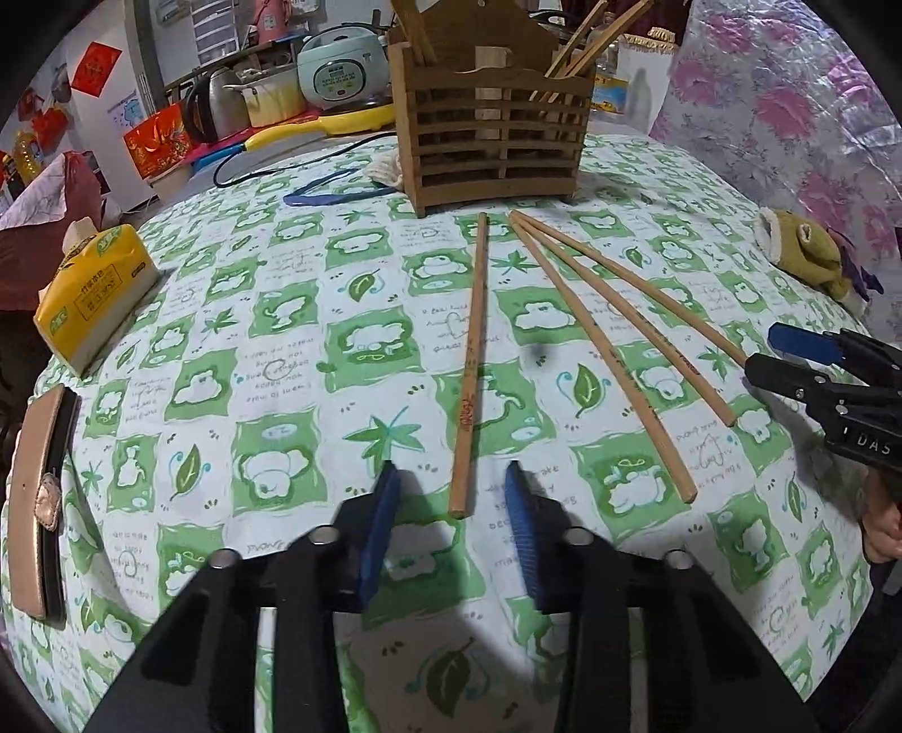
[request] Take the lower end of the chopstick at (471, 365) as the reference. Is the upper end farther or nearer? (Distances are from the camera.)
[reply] Farther.
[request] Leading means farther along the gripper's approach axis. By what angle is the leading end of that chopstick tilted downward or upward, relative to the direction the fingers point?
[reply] Up by 40 degrees.
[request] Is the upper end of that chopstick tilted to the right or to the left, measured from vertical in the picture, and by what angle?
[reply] Right by 5 degrees.
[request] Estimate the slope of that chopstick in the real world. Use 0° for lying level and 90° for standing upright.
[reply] 0 degrees.
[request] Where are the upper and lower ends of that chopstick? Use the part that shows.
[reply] (485, 212) and (456, 518)
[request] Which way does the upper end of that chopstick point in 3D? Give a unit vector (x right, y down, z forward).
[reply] (0.11, -0.79, 0.61)
